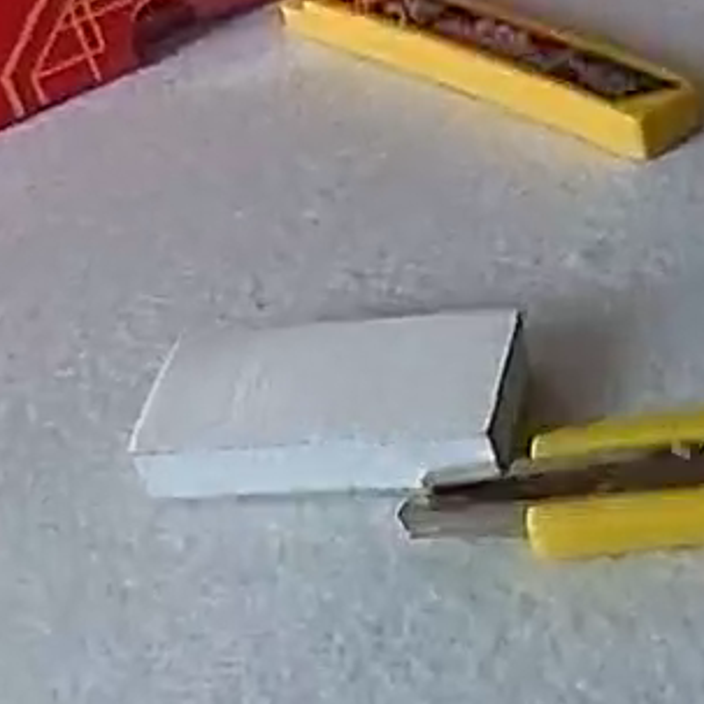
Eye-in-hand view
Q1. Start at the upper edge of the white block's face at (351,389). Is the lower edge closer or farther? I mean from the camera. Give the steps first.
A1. Normal (right, down, forward): (-0.30, -0.74, -0.60)
Result: closer

